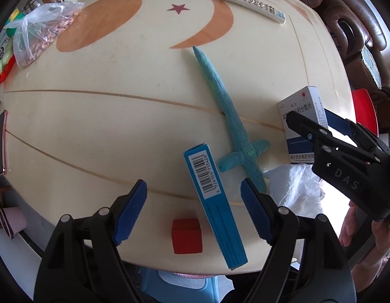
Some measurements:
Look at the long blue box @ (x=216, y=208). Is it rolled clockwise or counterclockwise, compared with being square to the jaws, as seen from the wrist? Counterclockwise.
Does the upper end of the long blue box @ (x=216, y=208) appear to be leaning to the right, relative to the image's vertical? No.
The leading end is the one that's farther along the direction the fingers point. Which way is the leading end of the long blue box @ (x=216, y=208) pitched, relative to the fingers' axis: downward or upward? Upward.
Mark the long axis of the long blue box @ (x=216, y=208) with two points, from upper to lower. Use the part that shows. (x=194, y=146) and (x=239, y=267)
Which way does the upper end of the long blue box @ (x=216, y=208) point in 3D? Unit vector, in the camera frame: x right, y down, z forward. [-0.35, -0.94, 0.02]
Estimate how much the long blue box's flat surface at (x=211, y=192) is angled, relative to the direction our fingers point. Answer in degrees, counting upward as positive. 20
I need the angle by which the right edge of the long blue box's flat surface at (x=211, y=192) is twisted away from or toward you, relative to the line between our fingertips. Away from me by 2°.
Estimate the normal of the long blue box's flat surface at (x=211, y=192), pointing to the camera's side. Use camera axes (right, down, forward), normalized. [0.04, -0.03, -1.00]
